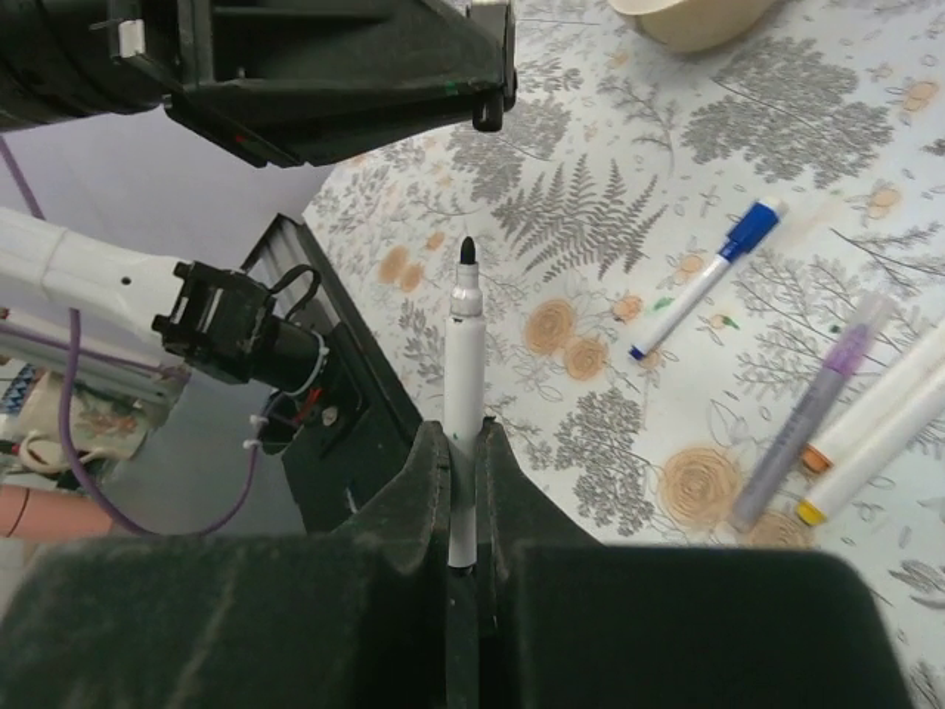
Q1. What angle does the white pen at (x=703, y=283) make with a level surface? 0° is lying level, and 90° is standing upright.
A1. 2°

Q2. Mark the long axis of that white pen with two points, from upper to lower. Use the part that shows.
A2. (x=779, y=199) and (x=634, y=358)

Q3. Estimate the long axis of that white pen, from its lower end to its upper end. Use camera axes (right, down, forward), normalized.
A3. x=0.62, y=-0.75, z=-0.23

